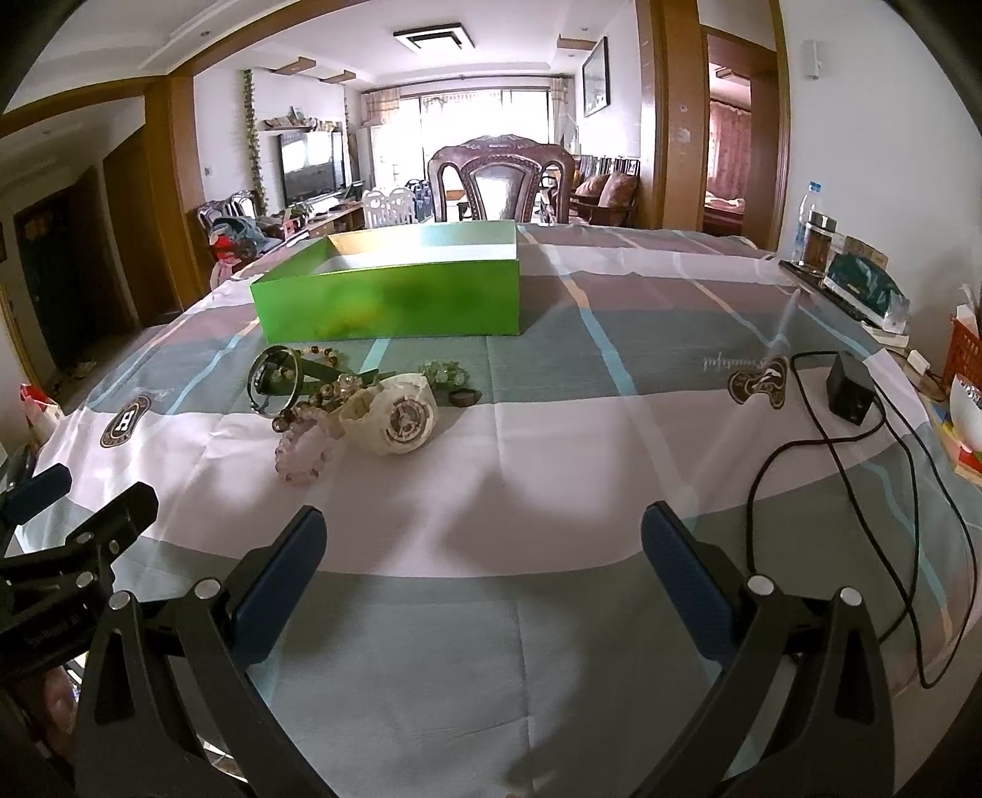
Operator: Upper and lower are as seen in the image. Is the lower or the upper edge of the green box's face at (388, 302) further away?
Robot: The lower edge.
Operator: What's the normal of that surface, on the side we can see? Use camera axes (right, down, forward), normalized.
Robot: x=-0.04, y=0.63, z=-0.77
